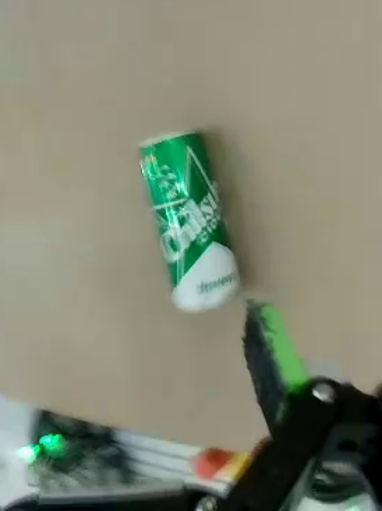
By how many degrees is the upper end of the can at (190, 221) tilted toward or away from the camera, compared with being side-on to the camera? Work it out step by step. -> Ends: upper (166, 134); lower (212, 308)
Axis, lower to upper (right, down, forward): x=-0.25, y=-0.96, z=-0.09
Result: 1° toward.
